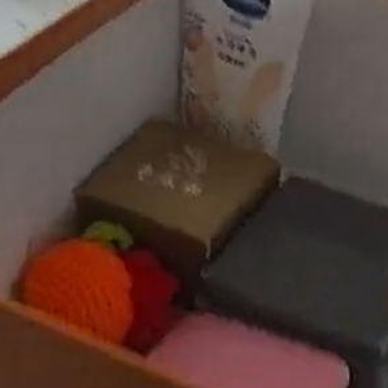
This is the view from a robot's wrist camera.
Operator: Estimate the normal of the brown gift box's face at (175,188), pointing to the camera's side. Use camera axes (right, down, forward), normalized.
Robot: [0.02, -0.81, -0.59]
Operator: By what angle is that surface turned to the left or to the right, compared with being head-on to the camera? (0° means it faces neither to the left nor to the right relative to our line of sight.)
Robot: 1 degree right
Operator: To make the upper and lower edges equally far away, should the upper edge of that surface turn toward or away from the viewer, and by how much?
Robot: turn it 54 degrees toward the viewer
